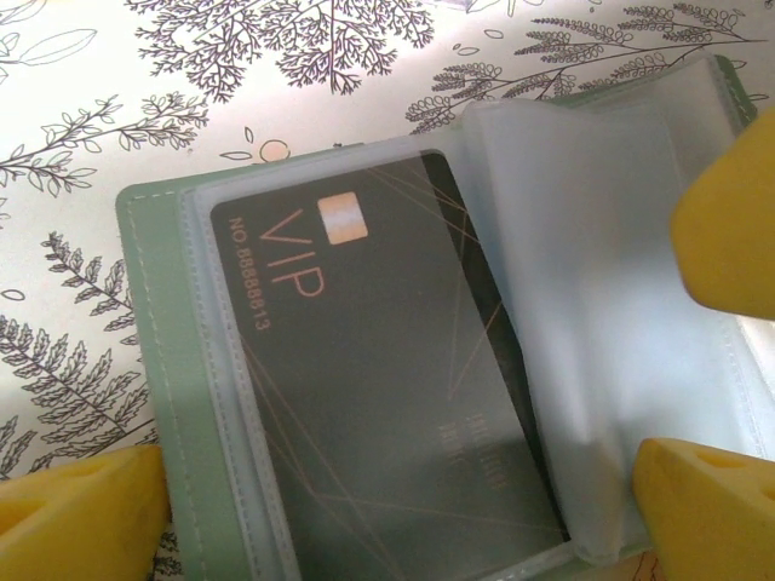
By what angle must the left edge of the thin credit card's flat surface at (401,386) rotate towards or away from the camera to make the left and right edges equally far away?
turn it 4 deg away from the camera
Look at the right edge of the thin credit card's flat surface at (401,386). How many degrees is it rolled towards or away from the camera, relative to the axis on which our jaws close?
4 deg away from the camera
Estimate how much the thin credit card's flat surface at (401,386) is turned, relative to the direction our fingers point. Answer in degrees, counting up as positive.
41
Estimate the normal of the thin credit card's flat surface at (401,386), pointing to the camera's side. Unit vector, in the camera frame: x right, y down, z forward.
[0.05, -0.27, -0.96]
